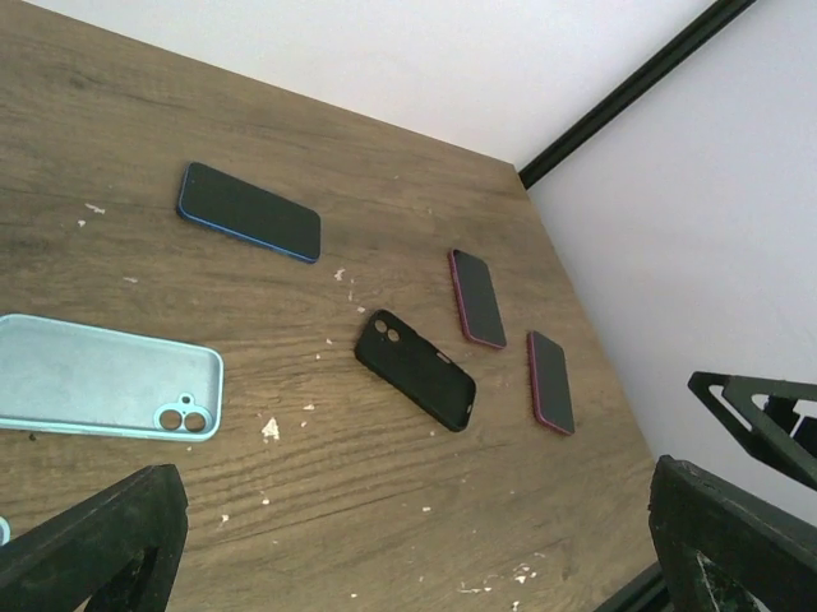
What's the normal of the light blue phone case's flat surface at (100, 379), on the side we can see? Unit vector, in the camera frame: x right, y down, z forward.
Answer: x=0.59, y=-0.46, z=-0.66
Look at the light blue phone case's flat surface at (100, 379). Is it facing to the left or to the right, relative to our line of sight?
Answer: Right.
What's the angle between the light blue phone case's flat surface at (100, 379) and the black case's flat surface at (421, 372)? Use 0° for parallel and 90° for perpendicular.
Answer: 1 deg.
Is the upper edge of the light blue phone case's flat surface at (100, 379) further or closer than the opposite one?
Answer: Further.
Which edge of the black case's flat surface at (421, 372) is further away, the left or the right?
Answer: The right edge.
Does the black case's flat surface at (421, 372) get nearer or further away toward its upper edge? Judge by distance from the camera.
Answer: Further away.
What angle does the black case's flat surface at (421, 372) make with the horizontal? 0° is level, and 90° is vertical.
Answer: 1 deg.
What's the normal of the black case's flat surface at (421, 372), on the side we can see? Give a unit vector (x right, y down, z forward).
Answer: x=0.59, y=-0.48, z=-0.65
